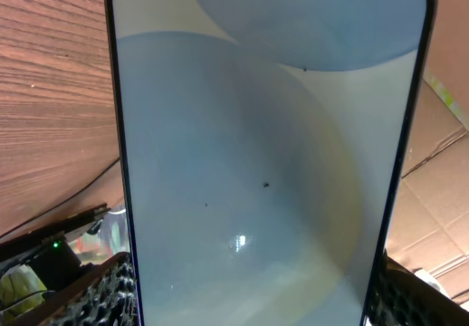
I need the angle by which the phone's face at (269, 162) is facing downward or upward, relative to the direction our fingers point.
9 degrees upward.
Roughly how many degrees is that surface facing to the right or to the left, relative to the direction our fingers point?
2 degrees to the left.
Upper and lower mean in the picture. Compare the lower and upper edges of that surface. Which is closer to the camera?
The upper edge.
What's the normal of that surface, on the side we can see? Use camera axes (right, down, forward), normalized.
x=-0.11, y=0.30, z=-0.95
